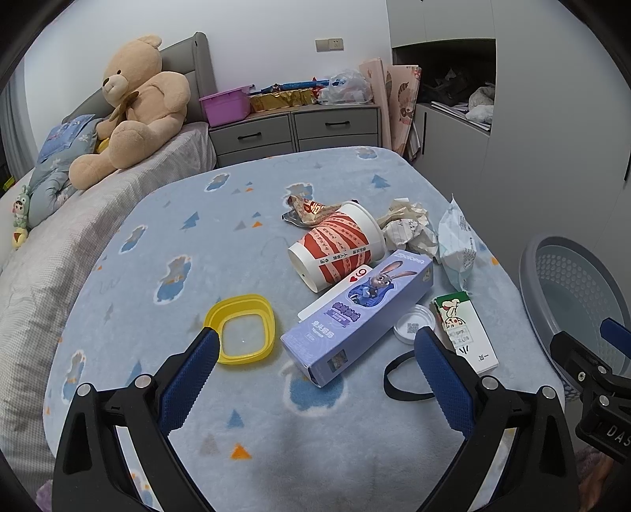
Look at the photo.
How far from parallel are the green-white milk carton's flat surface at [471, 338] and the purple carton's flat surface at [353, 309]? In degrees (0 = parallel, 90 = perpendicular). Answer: 14°
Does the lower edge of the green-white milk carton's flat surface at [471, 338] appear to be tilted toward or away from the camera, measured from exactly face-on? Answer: Toward the camera
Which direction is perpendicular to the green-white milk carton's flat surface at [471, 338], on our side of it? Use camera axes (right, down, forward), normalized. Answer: (-0.18, -0.72, -0.67)
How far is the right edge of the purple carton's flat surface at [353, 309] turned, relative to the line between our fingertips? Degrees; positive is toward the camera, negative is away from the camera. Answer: 17
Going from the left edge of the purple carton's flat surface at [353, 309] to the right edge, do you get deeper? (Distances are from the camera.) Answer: No
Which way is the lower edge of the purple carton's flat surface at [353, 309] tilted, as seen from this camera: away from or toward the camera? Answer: Toward the camera
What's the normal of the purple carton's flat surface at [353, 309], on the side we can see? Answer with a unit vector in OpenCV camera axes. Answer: (-0.28, -0.83, -0.48)
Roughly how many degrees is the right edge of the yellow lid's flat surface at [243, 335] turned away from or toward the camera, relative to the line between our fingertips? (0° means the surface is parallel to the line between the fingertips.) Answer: Toward the camera by 7°
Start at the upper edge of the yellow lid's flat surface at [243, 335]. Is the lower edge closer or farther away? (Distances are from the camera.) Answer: Closer
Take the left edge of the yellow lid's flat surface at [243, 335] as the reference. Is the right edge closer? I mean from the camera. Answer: Yes
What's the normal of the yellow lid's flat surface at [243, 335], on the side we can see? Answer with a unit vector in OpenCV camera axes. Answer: (-0.10, -0.73, -0.68)
